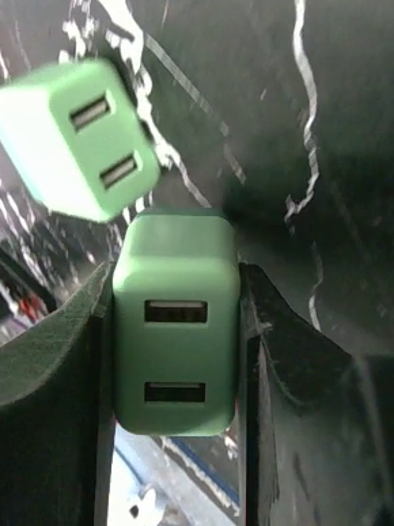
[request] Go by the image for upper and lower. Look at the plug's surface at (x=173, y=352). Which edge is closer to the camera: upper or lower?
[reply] upper
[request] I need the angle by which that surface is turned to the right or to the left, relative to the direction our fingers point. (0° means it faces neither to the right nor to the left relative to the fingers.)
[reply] 0 deg
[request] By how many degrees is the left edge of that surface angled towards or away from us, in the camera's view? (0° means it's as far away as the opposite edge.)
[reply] away by 3 deg
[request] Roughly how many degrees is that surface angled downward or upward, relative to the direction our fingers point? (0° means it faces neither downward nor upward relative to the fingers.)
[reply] up by 39 deg
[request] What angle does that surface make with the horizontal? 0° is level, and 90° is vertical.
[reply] 58 deg
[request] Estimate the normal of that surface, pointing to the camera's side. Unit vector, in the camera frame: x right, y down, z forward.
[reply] [-0.01, 0.29, -0.96]
